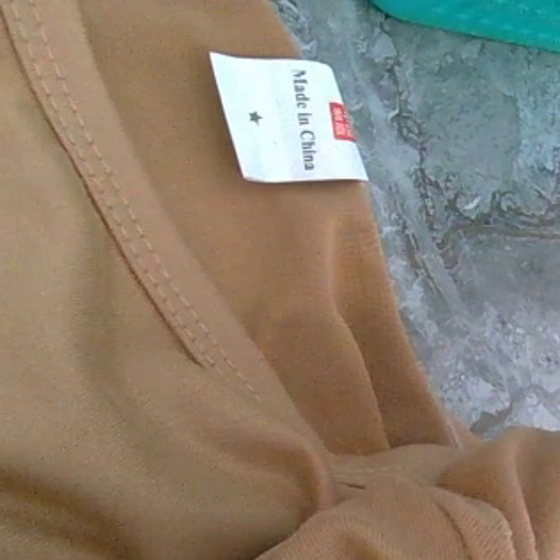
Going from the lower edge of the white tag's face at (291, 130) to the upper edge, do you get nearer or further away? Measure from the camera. Further away
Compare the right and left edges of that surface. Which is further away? Right
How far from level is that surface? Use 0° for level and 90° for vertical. 14 deg
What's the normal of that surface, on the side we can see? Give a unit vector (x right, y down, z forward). [0.36, -0.20, -0.91]
